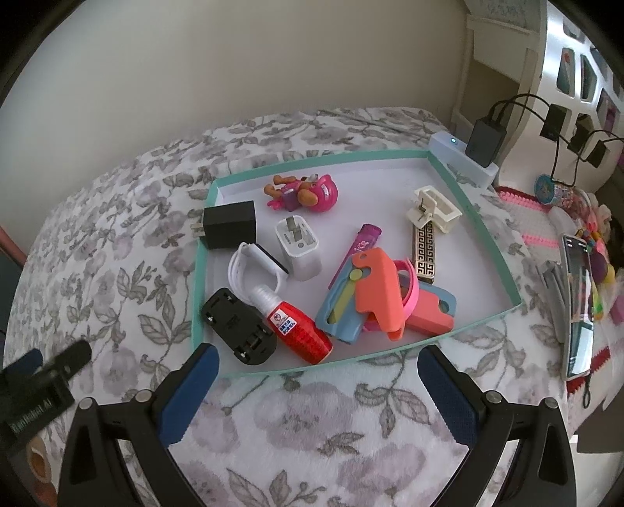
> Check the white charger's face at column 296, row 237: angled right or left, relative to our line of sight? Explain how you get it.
Normal (right, down, forward): (-0.10, -0.53, -0.84)
Result: Left
